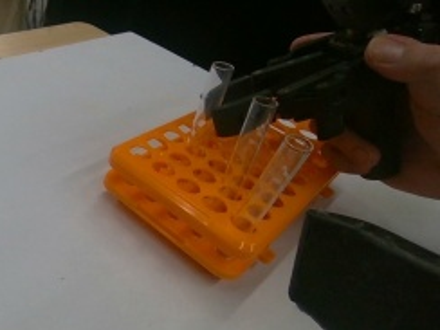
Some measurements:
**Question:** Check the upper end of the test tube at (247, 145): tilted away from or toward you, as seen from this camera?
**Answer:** Toward me

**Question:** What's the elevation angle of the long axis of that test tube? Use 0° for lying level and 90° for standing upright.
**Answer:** 80 degrees

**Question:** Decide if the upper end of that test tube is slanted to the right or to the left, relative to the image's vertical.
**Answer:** To the right

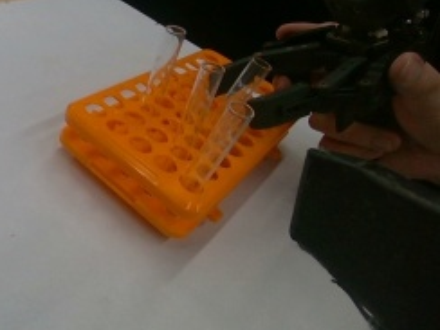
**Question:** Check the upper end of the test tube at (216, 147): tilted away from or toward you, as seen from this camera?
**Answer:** Toward me

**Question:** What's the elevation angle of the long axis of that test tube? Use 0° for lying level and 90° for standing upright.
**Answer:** 82 degrees

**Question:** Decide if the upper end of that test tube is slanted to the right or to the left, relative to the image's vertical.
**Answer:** To the right

